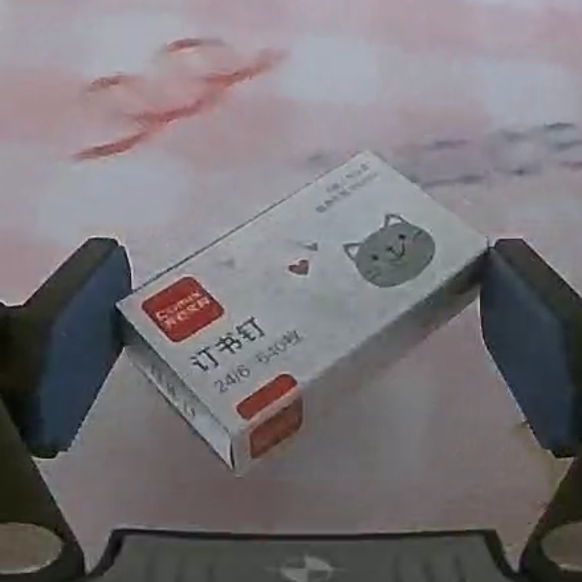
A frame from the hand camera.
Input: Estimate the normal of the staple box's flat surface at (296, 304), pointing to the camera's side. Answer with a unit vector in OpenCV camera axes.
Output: (0.02, -0.59, -0.80)
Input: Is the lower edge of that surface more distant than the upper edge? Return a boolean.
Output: False
